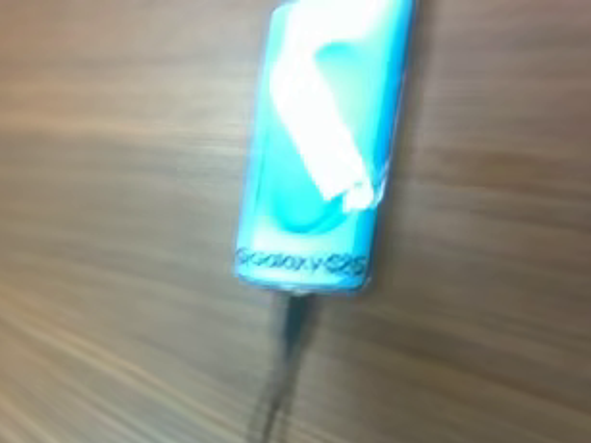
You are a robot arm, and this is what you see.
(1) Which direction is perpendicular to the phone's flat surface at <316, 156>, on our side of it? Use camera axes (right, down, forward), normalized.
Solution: (-0.50, -0.24, -0.83)
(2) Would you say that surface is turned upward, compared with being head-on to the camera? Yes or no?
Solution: Yes.
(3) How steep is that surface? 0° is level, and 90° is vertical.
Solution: 3 degrees.
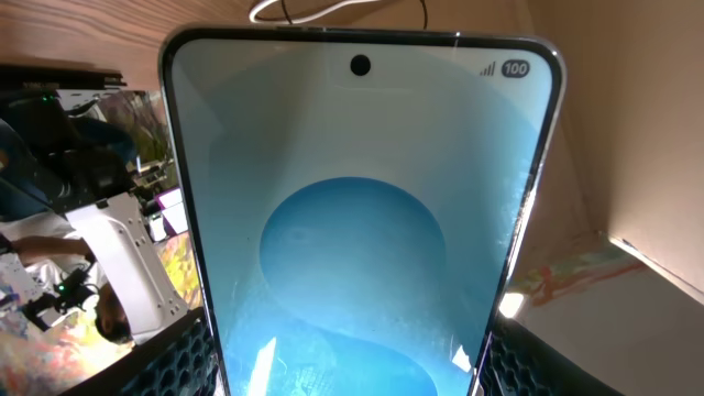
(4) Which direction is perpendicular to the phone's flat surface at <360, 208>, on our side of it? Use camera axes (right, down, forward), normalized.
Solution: (-0.03, 0.43, -0.90)
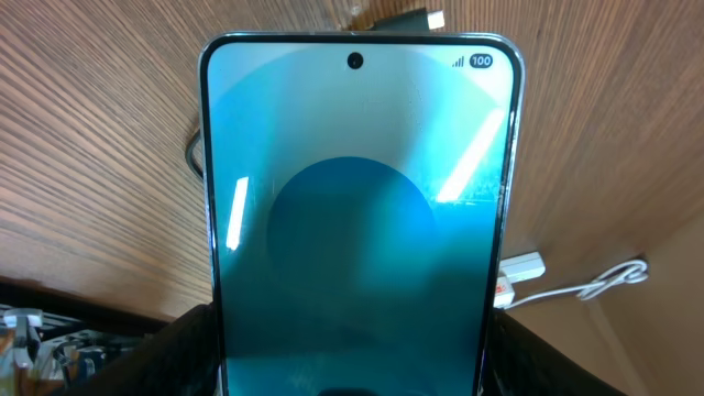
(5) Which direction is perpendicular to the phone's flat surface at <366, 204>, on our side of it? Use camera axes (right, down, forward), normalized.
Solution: (-0.02, 0.33, -0.94)
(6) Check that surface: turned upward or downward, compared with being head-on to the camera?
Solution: Downward.
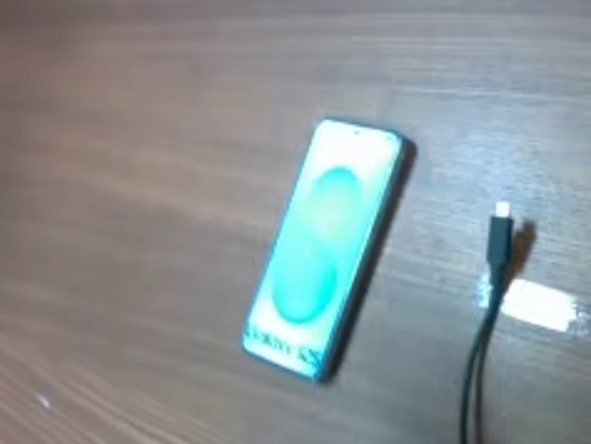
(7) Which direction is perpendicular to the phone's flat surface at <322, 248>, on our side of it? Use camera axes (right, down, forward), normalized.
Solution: (-0.69, -0.32, -0.64)
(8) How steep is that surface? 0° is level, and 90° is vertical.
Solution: 1 degree.
